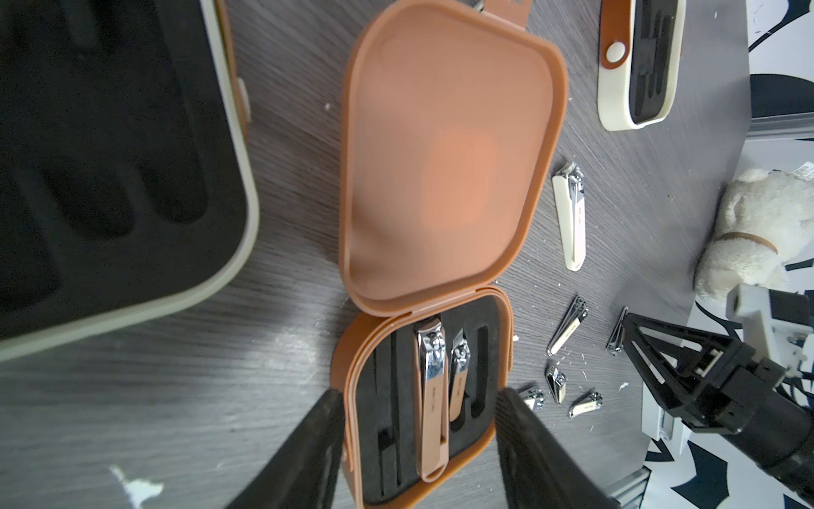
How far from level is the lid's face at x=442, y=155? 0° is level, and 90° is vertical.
13 deg.
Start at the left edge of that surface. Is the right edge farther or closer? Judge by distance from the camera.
Farther.
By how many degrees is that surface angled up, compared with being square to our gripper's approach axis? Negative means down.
-2
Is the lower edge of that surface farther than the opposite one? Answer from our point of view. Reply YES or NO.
YES
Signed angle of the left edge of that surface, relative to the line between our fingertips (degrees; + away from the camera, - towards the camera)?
-34
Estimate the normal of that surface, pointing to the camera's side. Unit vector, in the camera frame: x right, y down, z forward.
x=0.54, y=0.41, z=-0.73
